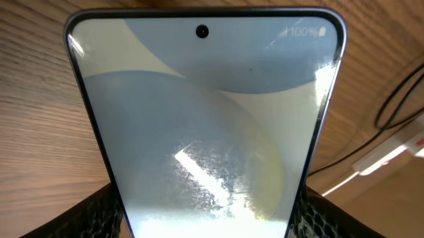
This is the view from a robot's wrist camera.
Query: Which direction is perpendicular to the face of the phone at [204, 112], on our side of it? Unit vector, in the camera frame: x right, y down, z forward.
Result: (-0.01, 0.49, -0.87)
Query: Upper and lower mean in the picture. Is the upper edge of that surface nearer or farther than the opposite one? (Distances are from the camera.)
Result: nearer
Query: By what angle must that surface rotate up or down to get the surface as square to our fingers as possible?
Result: turn it up by 3°
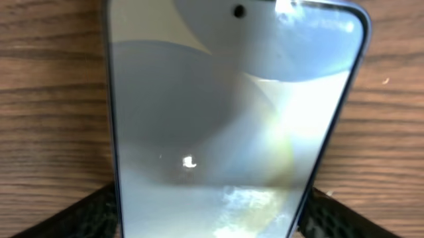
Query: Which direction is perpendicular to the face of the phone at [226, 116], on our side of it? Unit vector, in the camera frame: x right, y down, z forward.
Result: (0.00, 0.38, -0.93)
